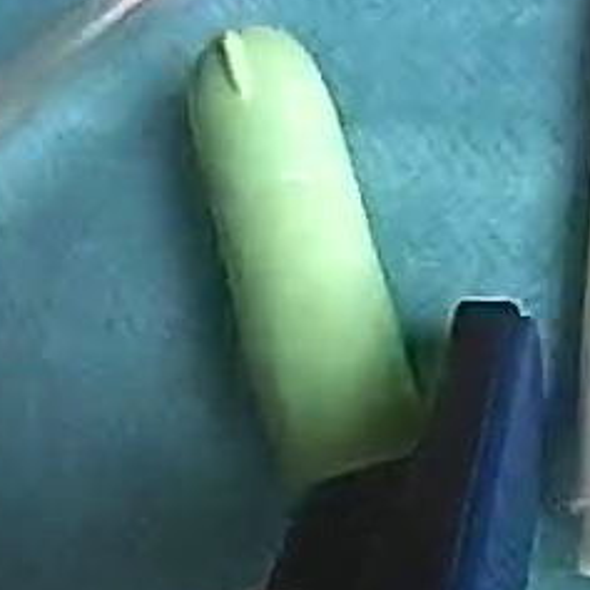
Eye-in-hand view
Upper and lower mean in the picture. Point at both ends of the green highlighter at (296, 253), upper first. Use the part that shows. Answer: (240, 28) and (358, 476)
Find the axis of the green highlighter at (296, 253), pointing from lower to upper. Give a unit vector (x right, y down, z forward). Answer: (-0.23, -0.90, 0.37)
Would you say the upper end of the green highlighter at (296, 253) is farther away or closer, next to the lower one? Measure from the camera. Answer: farther away
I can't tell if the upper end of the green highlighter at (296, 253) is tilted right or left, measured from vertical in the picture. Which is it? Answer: left
